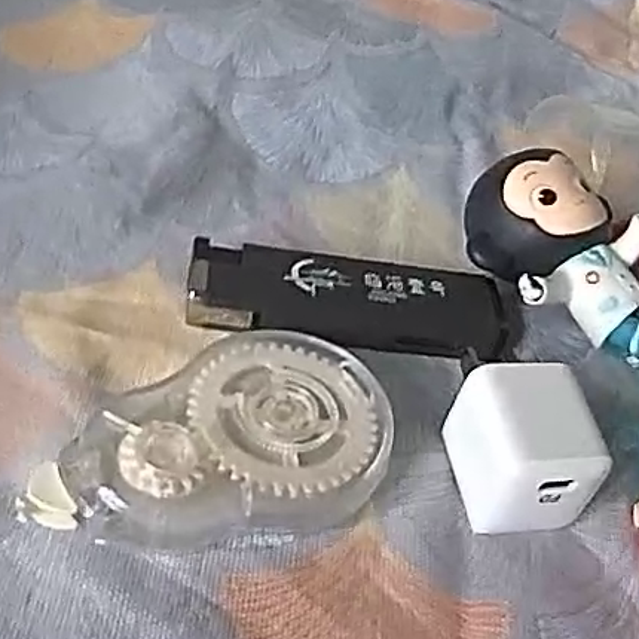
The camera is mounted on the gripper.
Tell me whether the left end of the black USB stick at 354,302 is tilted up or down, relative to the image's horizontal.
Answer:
Up.
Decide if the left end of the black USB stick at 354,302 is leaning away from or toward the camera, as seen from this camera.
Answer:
Toward.
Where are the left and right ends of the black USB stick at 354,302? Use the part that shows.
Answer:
186,274 and 521,326
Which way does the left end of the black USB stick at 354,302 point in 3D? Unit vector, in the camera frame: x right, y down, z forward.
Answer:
(-0.98, -0.15, -0.15)
